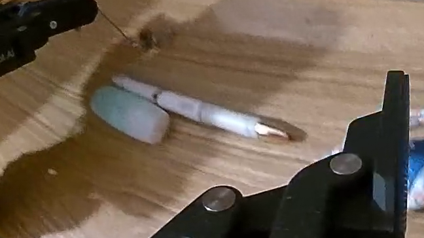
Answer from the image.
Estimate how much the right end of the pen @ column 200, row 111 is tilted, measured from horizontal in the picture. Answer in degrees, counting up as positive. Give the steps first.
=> Ends: right column 291, row 138; left column 112, row 77
Result: -19
